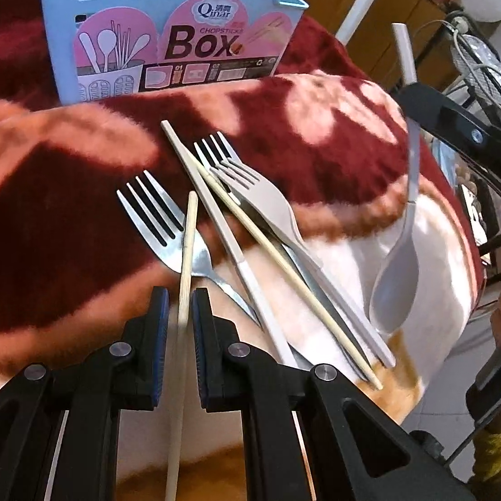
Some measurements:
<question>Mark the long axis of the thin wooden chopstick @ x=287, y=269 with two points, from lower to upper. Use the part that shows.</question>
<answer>x=379, y=390 and x=183, y=153</answer>
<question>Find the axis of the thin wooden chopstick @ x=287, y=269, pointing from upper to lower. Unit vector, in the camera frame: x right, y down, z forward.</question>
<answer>[0.65, 0.75, 0.07]</answer>
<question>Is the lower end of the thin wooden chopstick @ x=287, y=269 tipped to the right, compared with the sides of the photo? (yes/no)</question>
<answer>yes</answer>
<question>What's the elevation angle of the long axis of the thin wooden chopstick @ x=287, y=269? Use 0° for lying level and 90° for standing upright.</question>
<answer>2 deg</answer>
